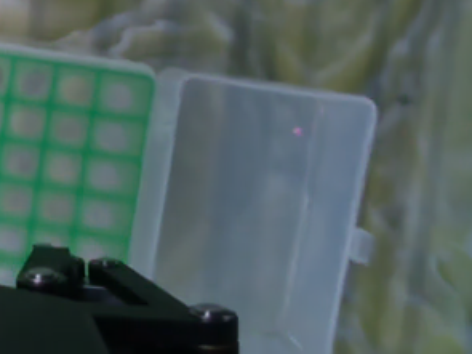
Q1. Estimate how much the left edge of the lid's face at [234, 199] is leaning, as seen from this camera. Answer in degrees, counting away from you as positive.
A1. -17

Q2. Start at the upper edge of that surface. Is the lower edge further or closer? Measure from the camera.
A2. Further.

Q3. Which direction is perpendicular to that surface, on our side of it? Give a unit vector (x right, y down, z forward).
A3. [0.29, 0.24, -0.93]

